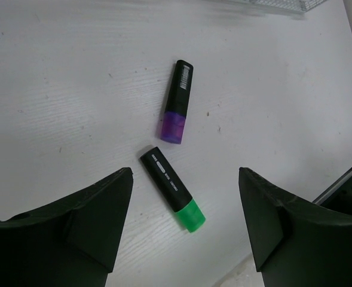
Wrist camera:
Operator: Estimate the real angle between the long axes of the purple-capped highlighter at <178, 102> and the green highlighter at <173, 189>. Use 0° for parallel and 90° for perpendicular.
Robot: 49°
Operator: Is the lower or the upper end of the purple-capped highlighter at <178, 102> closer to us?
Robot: The lower end
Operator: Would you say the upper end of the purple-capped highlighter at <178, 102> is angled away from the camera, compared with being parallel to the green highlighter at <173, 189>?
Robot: Yes
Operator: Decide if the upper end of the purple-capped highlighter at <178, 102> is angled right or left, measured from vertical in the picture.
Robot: Right
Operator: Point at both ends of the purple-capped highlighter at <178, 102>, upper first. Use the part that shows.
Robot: <186, 61> and <169, 142>
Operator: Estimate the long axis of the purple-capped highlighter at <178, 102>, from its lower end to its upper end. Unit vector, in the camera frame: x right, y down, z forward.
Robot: x=0.19, y=-0.94, z=0.29
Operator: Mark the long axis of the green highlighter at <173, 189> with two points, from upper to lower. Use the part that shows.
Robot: <147, 152> and <199, 227>
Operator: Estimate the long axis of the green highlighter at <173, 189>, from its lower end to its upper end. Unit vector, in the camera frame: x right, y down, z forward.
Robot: x=-0.55, y=-0.83, z=-0.10
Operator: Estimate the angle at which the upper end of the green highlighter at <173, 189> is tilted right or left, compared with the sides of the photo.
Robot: 34° left
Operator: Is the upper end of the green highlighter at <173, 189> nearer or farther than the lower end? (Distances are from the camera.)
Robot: Nearer
